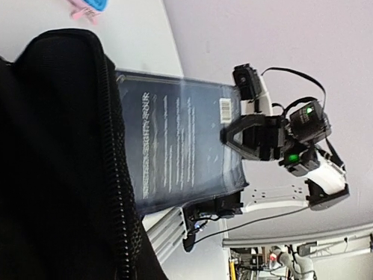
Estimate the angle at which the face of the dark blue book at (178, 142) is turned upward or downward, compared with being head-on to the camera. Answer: 1° up
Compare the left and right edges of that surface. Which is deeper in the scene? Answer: Right
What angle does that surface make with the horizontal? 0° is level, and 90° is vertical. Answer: 22°
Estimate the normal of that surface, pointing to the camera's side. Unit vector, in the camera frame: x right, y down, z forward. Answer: (0.71, -0.03, -0.71)
